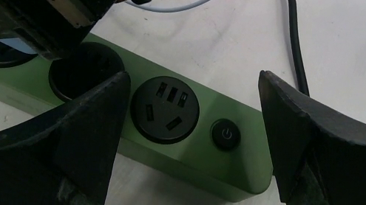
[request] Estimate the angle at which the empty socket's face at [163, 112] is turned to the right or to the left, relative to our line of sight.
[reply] To the right by 10°.
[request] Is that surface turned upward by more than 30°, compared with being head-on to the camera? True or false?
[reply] False.
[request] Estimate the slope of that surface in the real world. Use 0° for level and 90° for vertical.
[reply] 2°.
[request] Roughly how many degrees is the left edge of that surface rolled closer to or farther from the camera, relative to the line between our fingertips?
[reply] Closer to the camera by 17°.
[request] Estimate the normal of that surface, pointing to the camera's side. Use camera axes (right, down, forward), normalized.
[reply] (0.22, -0.38, -0.90)
